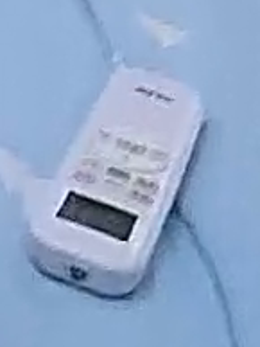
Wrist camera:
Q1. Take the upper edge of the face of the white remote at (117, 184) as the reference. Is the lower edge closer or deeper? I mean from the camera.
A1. closer

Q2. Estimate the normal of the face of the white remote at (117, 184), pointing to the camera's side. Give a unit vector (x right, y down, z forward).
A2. [0.21, -0.85, -0.48]

